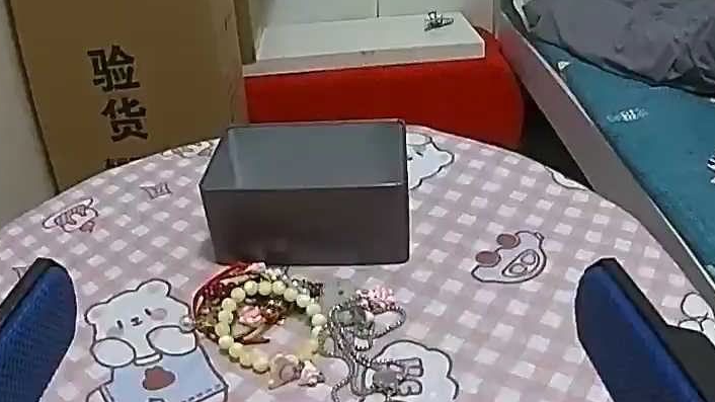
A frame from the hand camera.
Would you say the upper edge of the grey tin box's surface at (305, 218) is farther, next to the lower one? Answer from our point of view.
No.
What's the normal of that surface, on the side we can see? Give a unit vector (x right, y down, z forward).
(-0.03, 0.57, -0.82)
